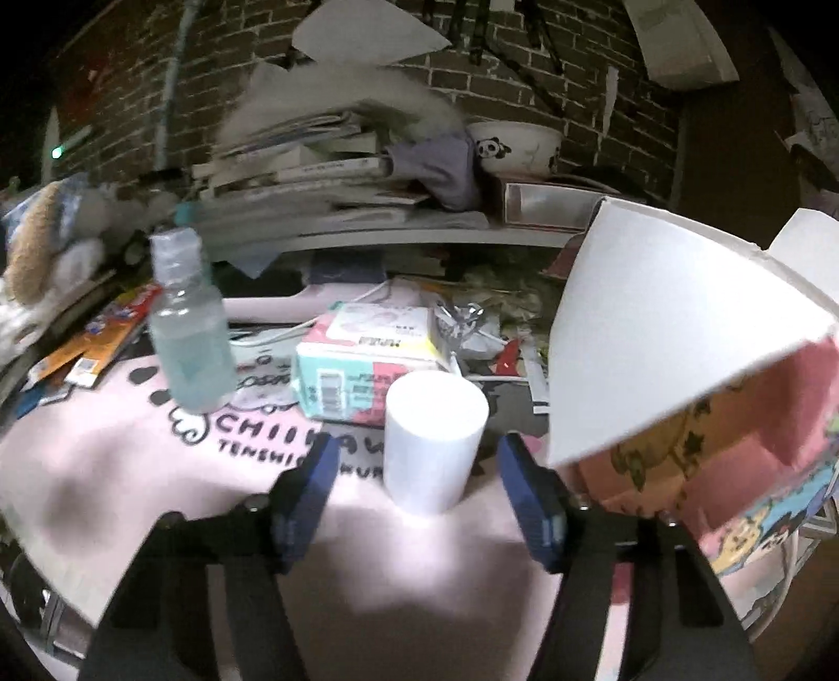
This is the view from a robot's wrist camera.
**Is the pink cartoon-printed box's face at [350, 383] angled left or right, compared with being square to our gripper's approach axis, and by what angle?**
Left by 1°.

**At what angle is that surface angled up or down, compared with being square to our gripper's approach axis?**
Down by 11°.

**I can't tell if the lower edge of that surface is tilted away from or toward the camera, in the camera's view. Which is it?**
Away from the camera.

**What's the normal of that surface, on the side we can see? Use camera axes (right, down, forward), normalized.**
[-0.01, 0.39, -0.92]

